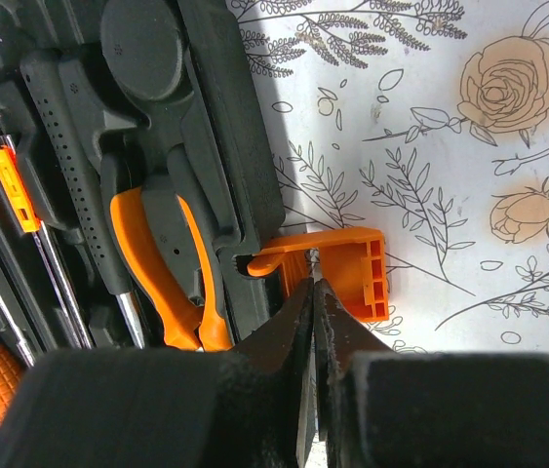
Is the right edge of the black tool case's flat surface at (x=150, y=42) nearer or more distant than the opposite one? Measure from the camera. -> Nearer
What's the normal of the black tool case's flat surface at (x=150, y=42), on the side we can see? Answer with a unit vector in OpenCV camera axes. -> (-0.51, 0.30, -0.80)
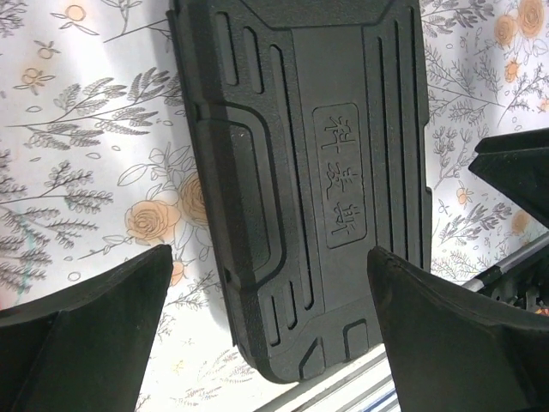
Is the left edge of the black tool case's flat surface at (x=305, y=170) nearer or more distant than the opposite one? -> Nearer
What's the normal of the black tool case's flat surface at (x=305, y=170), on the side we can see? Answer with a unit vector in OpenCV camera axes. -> (0.40, 0.15, -0.90)
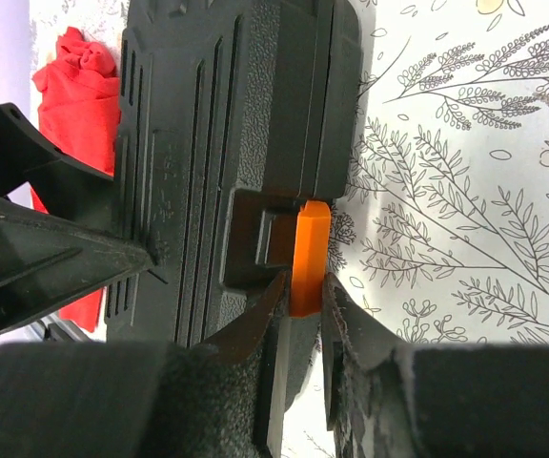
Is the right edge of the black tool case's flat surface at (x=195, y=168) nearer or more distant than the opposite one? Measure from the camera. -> Nearer
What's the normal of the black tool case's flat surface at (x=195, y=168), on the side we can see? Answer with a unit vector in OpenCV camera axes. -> (-0.73, 0.03, -0.68)
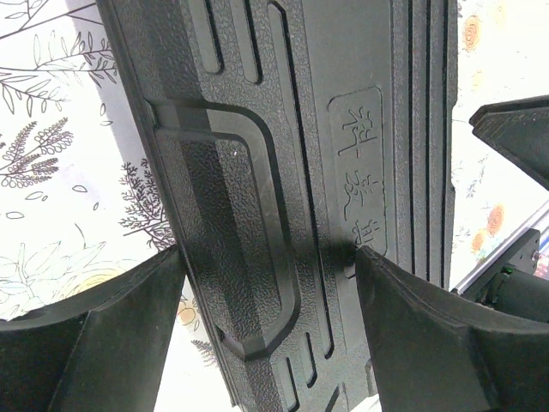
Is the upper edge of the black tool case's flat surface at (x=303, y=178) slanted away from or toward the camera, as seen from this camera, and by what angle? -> 12° toward
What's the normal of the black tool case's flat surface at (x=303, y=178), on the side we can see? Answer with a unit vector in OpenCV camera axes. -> (0.55, 0.23, -0.80)
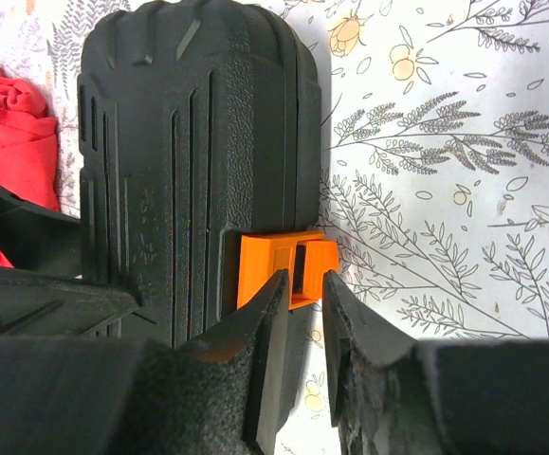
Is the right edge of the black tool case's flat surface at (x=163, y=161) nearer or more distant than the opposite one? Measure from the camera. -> Nearer
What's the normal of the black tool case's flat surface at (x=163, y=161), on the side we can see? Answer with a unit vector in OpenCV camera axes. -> (-0.61, 0.09, -0.79)
